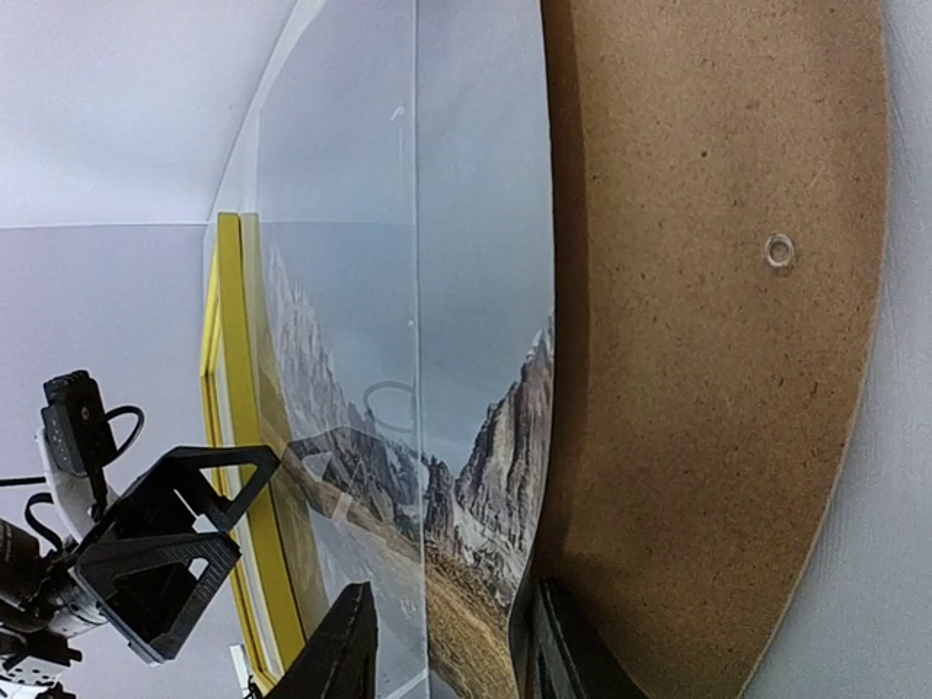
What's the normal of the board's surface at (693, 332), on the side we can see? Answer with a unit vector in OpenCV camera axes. x=-0.82, y=0.05, z=-0.58
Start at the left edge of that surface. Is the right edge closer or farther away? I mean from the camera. closer
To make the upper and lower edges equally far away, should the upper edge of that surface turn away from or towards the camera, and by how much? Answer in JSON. {"turn": "away", "degrees": 2}
